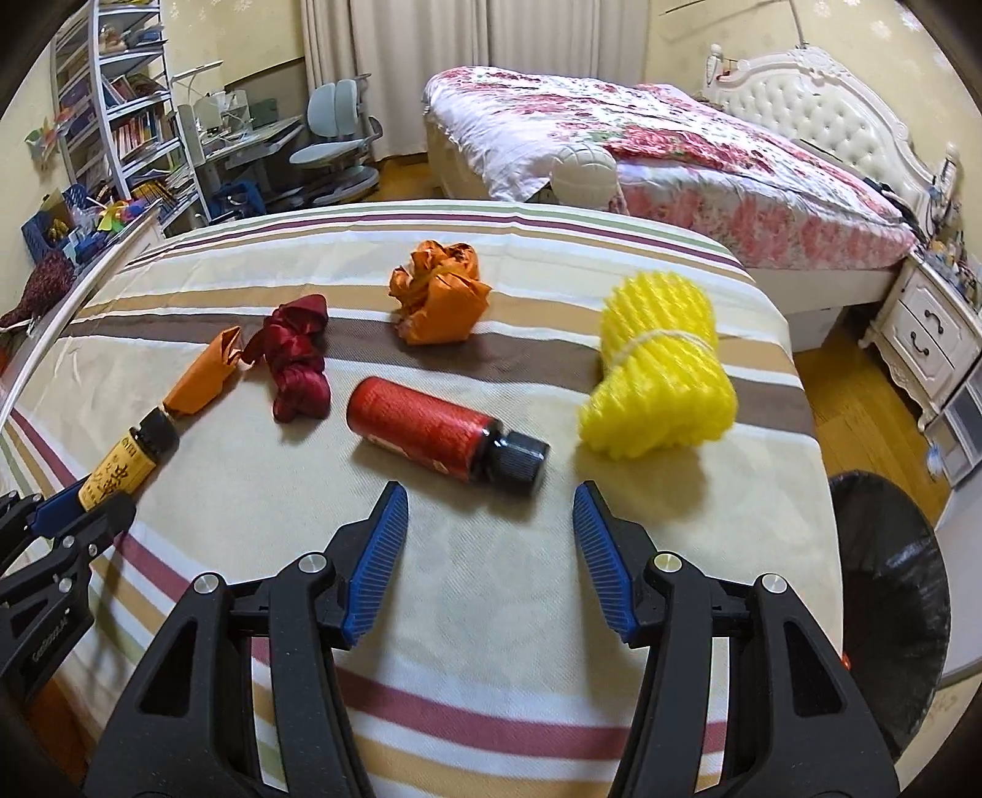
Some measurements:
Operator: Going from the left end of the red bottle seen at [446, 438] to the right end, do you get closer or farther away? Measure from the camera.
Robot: Closer
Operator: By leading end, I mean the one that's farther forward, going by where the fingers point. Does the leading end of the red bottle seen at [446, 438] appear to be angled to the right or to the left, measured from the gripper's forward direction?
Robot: Left
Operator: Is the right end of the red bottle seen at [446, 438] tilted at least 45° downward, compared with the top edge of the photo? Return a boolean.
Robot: False
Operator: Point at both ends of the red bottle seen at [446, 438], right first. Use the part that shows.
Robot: [543, 476] and [350, 397]
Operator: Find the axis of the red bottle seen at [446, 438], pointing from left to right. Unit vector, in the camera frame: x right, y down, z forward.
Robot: x=0.92, y=0.33, z=-0.23
